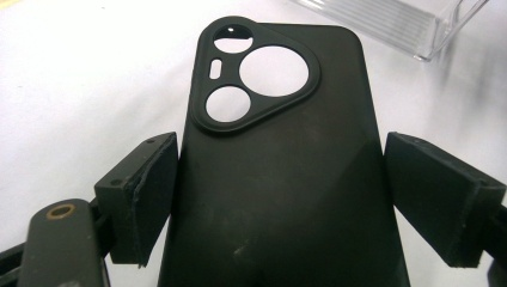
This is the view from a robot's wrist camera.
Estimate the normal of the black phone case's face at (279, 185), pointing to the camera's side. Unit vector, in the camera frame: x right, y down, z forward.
x=-0.03, y=-0.36, z=-0.93
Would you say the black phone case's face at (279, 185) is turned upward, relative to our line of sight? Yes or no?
yes
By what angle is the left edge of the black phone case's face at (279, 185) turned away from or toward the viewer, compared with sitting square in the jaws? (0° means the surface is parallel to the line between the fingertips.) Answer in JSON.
{"direction": "away", "degrees": 2}
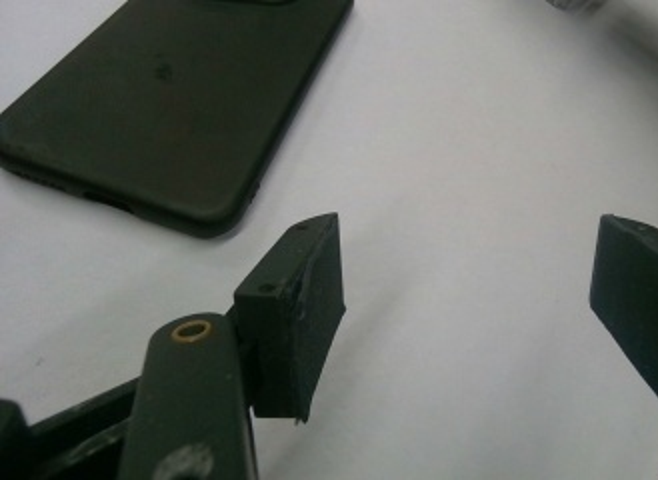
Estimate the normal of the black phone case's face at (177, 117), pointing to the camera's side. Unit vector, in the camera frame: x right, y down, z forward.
x=0.16, y=-0.45, z=-0.88
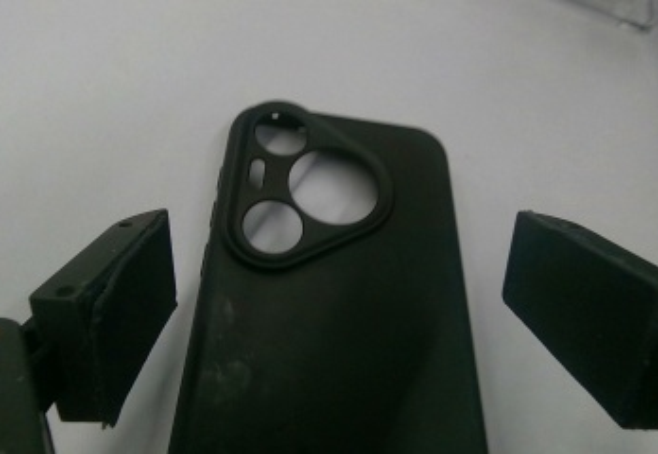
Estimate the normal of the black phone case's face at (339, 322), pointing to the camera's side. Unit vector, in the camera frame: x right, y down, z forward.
x=0.21, y=-0.46, z=-0.86
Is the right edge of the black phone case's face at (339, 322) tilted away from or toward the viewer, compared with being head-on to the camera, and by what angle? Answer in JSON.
{"direction": "away", "degrees": 14}
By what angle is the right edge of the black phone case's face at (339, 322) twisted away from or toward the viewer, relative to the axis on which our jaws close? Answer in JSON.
{"direction": "away", "degrees": 8}
